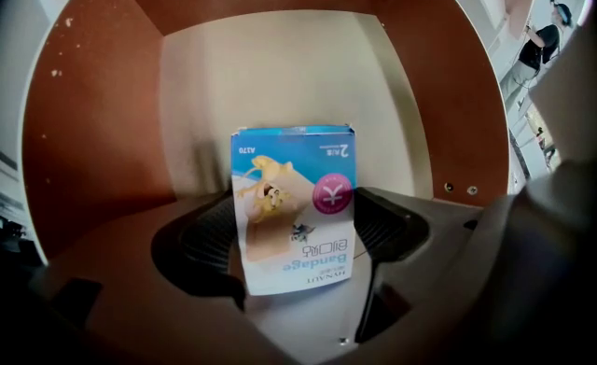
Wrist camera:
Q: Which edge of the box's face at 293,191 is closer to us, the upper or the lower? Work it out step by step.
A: Normal (right, down, forward): x=0.10, y=0.30, z=-0.95
Result: The upper edge.
